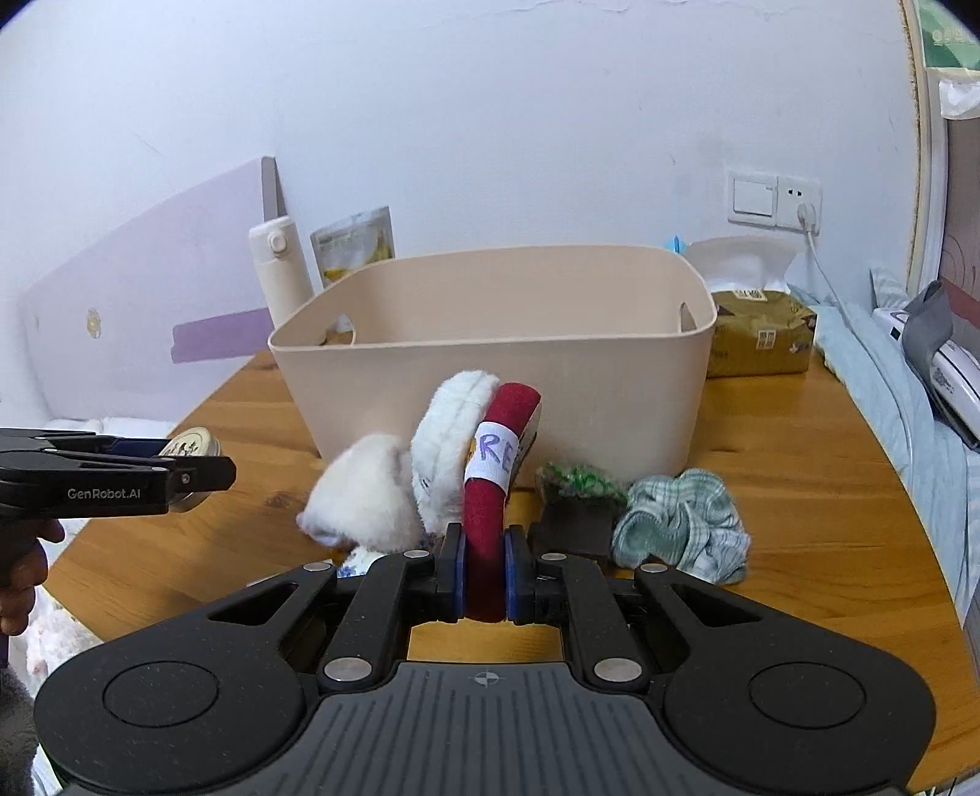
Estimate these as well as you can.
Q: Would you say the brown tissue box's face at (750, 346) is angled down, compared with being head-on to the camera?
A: Yes.
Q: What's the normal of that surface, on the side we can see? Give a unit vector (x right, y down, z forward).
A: [-0.03, 0.57, -0.82]
